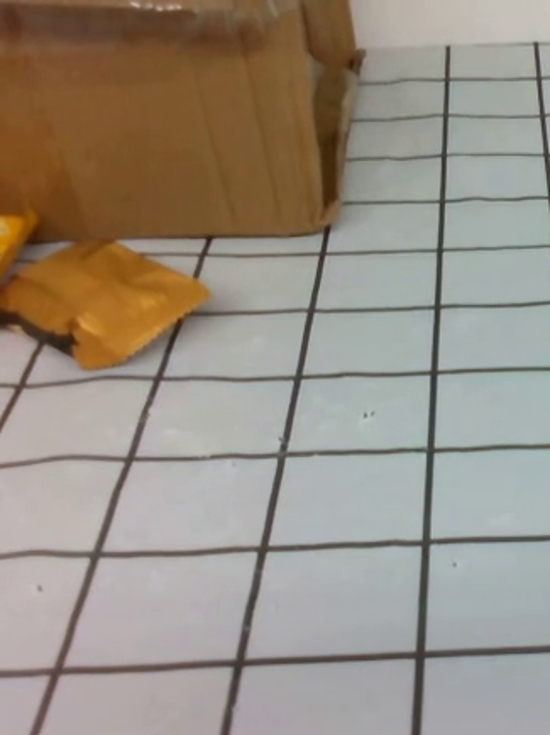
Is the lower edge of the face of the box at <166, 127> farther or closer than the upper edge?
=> Farther.
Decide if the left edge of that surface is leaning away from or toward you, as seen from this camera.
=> Away from me.
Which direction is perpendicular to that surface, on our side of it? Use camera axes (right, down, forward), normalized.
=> (-0.11, 0.74, -0.66)
